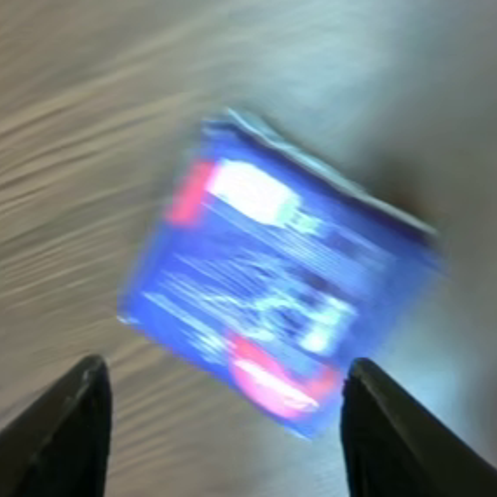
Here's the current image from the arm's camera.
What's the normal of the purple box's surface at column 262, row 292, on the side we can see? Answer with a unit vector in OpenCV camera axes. [-0.19, 0.27, -0.94]
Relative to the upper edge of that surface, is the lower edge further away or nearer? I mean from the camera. further away
